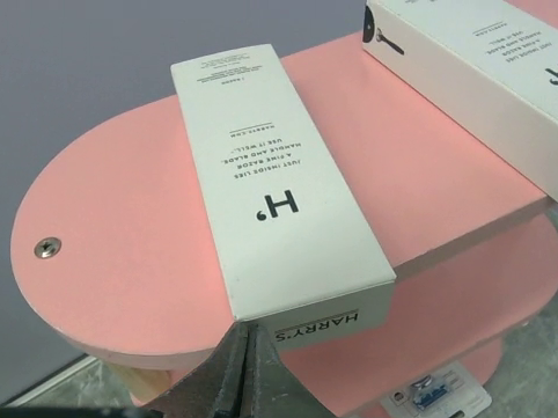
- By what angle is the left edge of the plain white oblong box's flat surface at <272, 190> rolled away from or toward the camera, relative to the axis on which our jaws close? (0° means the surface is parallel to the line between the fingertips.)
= 4 degrees away
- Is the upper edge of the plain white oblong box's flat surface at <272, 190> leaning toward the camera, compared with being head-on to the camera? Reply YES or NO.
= NO
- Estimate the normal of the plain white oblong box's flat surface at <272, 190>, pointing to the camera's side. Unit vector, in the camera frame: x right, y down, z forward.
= [-0.06, -0.69, -0.72]
